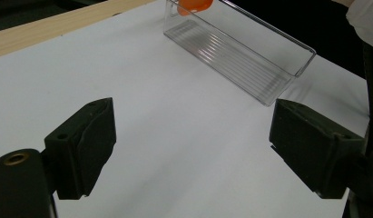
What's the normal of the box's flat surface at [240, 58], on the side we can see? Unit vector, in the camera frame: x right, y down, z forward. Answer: [0.17, -0.56, -0.81]
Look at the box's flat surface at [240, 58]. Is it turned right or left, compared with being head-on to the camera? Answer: right
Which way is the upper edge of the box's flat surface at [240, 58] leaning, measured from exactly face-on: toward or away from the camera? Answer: away
